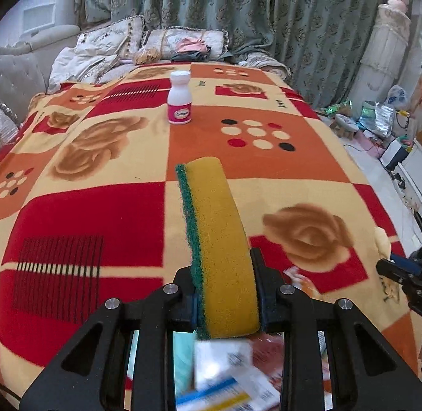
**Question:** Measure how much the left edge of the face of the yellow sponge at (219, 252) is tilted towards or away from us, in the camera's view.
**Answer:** 0 degrees

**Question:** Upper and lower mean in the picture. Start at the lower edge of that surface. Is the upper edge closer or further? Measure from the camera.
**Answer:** Further

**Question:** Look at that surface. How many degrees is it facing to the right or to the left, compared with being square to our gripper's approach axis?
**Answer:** To the right by 2 degrees

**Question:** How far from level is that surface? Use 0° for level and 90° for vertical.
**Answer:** 9 degrees

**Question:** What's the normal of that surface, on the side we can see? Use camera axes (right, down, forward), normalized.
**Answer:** x=-0.03, y=-0.50, z=-0.87

